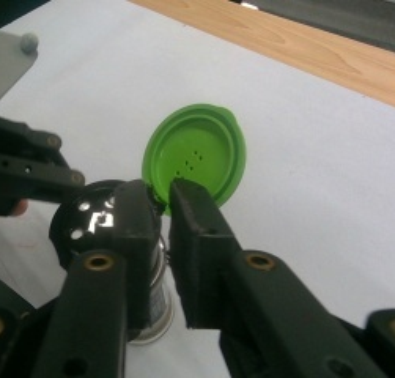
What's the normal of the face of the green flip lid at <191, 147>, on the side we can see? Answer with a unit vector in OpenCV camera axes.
[-0.30, 0.08, -0.95]
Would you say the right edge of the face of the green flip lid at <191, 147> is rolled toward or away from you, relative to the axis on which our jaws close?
toward
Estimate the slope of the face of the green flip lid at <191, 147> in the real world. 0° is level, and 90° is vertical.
43 deg
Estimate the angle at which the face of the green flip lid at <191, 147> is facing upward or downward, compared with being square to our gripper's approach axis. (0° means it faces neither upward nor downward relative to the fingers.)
up by 13 deg
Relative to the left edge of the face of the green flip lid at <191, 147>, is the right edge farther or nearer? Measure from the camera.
nearer
